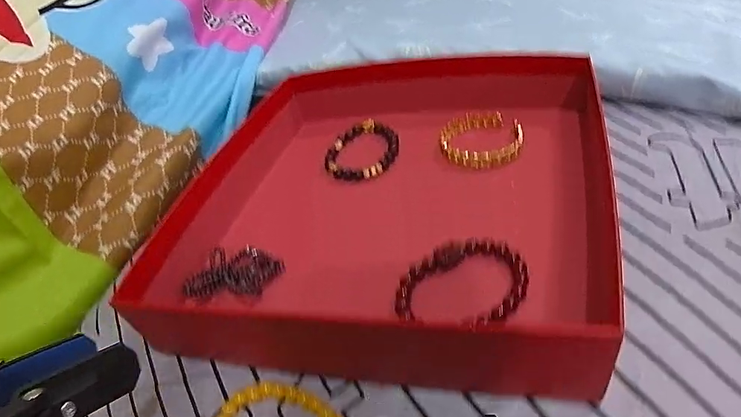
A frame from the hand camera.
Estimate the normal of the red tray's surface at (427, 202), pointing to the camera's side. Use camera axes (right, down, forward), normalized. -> x=-0.26, y=-0.75, z=-0.61
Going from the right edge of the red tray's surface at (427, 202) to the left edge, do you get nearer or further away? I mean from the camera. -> further away
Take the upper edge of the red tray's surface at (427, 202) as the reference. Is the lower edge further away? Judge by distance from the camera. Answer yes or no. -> no
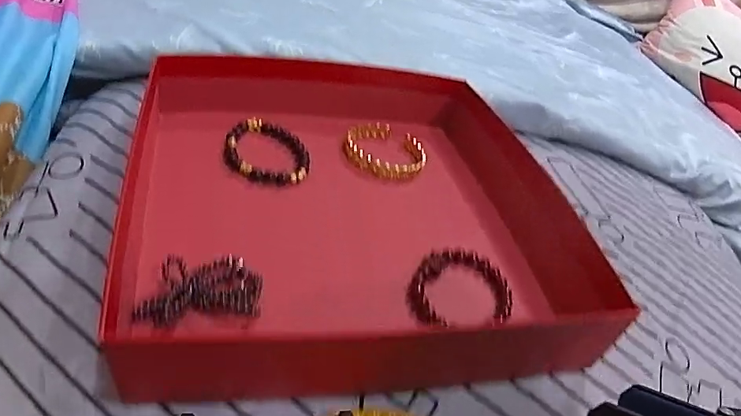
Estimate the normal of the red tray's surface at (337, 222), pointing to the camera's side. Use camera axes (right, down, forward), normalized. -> x=0.25, y=-0.76, z=-0.60
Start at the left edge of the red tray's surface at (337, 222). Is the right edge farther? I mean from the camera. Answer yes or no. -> yes
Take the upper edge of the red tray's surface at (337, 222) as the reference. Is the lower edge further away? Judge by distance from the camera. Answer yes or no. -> no
